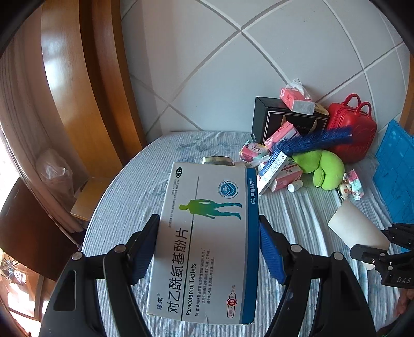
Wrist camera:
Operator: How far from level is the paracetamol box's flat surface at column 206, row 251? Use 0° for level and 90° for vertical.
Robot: 13°
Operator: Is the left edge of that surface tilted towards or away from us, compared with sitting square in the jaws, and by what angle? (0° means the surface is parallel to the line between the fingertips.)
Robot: 1° towards
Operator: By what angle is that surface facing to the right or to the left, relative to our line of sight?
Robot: 2° right
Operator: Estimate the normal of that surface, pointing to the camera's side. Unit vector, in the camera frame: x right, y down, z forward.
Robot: x=0.03, y=-0.56, z=-0.83
